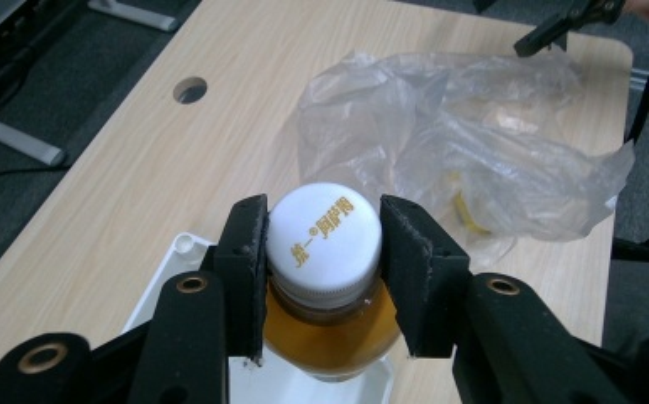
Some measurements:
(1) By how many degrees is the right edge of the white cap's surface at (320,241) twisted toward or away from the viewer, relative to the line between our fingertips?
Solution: 4° toward the viewer
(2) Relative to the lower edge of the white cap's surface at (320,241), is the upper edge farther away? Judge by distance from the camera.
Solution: yes
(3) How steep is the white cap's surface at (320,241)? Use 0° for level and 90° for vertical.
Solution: 4°
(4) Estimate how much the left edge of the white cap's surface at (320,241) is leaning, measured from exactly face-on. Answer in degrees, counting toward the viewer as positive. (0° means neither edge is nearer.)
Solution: 0
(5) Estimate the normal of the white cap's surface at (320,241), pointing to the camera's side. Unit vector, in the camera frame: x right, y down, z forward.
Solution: (0.01, -0.40, -0.92)
